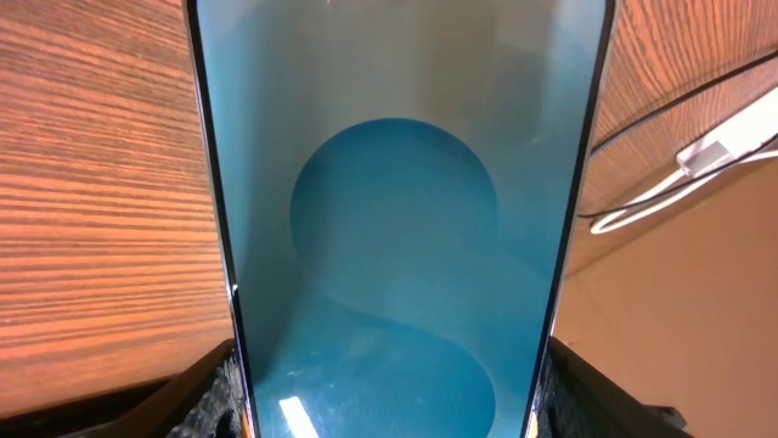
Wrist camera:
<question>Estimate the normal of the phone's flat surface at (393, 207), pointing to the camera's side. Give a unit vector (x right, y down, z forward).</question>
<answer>(0.02, 0.31, -0.95)</answer>
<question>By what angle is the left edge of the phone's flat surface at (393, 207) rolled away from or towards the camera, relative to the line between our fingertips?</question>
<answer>1 degree towards.</answer>
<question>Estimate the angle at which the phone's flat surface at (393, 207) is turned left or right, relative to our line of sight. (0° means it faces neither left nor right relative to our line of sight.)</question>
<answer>2 degrees right.</answer>
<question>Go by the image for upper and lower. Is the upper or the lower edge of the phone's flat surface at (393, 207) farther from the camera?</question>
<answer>Lower.</answer>
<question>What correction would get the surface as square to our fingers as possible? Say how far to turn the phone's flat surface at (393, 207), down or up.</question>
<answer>Turn it 8 degrees down.</answer>
